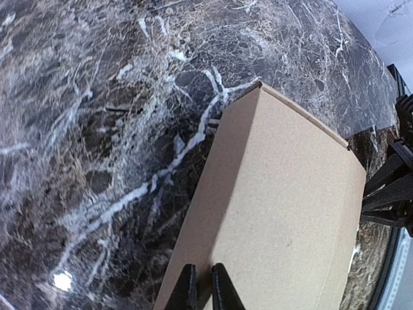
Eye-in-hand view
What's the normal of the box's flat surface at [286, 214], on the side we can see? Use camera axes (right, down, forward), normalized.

(0.40, -0.16, -0.90)

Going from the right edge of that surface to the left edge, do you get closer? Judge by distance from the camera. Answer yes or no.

yes

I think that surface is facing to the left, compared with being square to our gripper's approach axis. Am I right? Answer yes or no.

no

